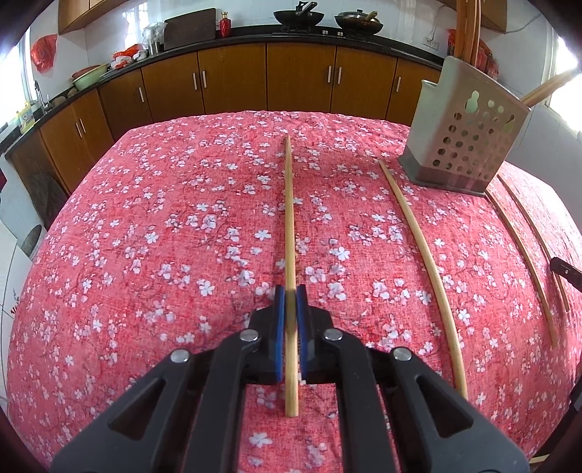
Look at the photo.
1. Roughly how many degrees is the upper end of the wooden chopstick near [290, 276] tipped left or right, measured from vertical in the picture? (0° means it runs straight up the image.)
1° left
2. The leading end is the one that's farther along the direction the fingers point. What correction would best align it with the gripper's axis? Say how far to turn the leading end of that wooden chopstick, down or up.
turn it 36° down
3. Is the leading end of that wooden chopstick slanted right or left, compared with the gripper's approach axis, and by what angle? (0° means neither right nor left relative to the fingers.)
1° left
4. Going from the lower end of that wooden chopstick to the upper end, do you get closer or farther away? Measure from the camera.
farther away
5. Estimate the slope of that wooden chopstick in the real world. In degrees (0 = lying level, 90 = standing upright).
1°
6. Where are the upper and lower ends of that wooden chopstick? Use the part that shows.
[288, 134] and [292, 416]
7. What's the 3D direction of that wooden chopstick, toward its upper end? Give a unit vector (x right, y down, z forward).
x=-0.02, y=-0.77, z=0.63
